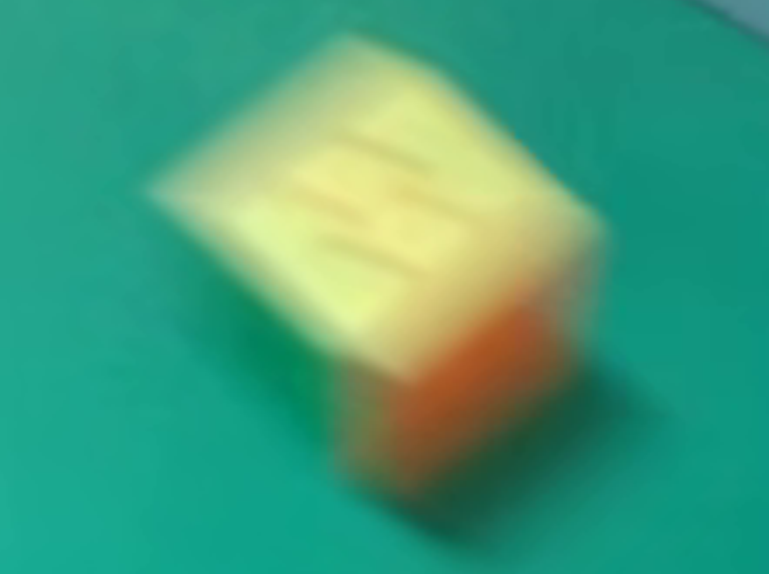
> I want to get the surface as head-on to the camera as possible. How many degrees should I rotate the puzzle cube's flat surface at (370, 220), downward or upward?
turn it 36 degrees downward
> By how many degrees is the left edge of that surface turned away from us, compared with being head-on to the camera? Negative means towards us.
0
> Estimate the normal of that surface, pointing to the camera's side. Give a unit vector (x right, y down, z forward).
(0.00, -0.56, -0.83)
